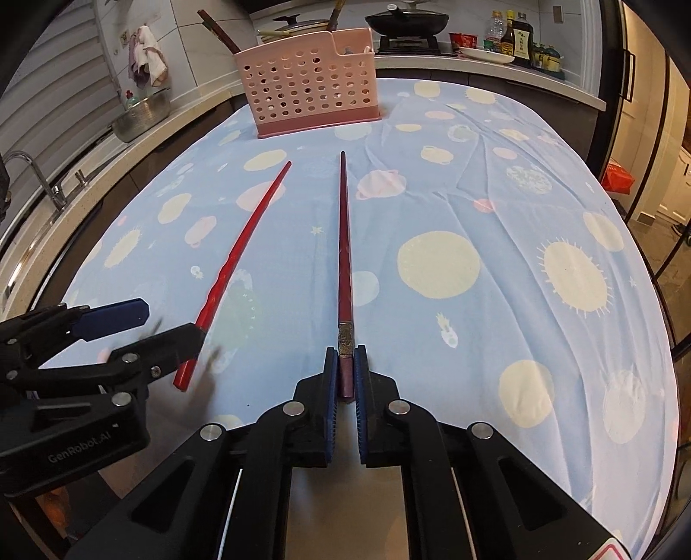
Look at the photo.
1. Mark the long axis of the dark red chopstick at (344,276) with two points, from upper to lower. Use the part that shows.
(343,151) and (346,401)
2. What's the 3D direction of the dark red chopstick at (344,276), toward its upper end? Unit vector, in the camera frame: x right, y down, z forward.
x=-0.01, y=-0.77, z=0.64
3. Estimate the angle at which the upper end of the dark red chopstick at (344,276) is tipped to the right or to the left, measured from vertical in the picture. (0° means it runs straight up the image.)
To the left by 1 deg
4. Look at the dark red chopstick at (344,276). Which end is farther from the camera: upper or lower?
The upper end
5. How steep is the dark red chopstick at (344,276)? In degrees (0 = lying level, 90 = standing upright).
1 deg
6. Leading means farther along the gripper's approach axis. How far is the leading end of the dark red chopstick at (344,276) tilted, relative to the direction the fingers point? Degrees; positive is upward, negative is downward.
38
